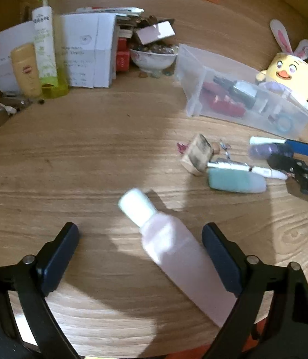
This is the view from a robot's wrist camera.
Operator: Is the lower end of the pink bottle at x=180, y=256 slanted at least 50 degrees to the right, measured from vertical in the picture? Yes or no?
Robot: no
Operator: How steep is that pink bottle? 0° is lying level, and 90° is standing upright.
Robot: 5 degrees
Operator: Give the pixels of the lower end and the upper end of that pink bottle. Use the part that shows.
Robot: x=232, y=317 and x=129, y=190
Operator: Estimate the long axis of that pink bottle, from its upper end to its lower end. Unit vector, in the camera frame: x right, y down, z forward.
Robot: [0.62, 0.73, -0.29]
